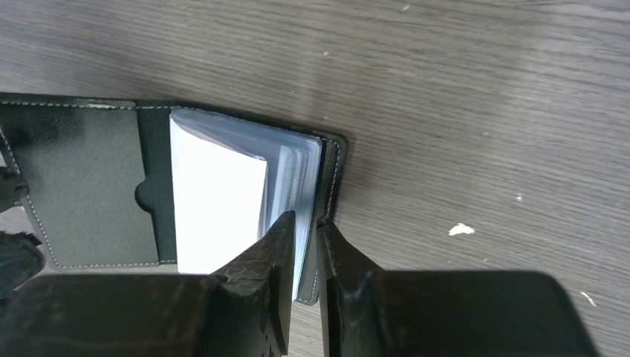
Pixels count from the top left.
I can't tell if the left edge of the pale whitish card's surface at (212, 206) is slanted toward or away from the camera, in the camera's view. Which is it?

Away from the camera.

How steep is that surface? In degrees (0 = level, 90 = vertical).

8°.

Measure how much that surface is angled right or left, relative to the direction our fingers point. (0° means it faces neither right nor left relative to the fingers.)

Left by 25°.

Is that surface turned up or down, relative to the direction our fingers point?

Up.

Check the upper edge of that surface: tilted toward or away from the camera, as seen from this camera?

Toward the camera.

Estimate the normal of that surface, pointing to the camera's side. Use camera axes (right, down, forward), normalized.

x=-0.37, y=0.38, z=-0.85

